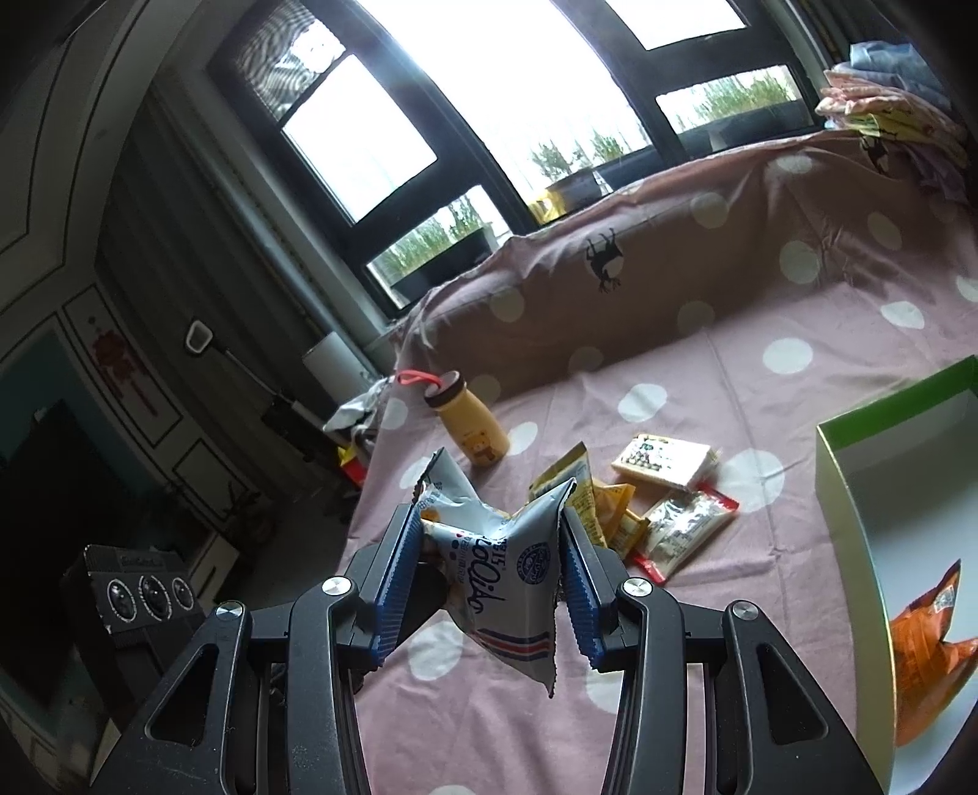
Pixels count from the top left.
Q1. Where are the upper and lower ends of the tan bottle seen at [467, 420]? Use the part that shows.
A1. [437, 379] and [497, 461]

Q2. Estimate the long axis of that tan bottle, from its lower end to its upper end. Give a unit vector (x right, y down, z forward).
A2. (-0.53, -0.78, -0.34)

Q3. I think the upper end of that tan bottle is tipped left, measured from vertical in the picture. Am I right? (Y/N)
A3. Y

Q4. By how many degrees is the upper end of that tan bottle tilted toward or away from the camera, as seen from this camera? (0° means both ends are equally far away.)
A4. 21 degrees toward the camera

